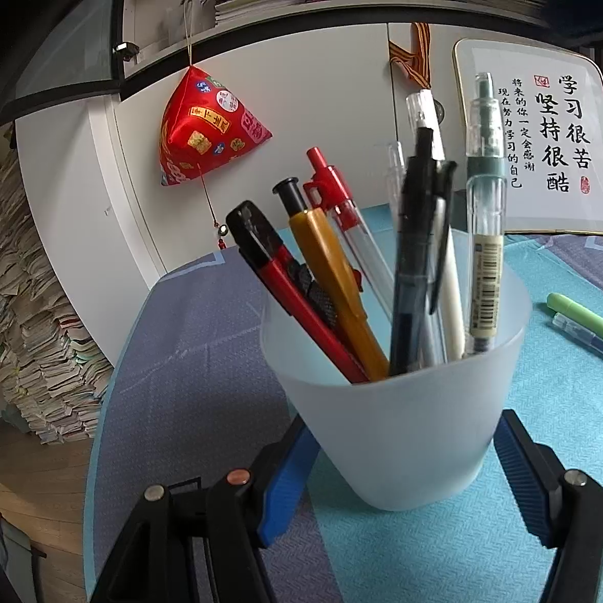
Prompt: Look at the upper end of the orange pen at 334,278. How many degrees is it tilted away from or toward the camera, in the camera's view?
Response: toward by 6°

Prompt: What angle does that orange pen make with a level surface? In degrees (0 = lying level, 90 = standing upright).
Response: 62°

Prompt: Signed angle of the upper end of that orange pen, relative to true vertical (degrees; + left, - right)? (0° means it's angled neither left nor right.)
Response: 13

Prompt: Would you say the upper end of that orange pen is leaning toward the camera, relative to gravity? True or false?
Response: false

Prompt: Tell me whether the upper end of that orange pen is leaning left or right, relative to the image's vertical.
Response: left

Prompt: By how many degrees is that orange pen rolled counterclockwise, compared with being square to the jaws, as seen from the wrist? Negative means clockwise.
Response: 23

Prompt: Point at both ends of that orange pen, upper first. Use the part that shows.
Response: 289,177 and 382,379

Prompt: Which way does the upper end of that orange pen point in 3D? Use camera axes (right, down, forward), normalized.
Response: [-0.45, -0.89, -0.10]

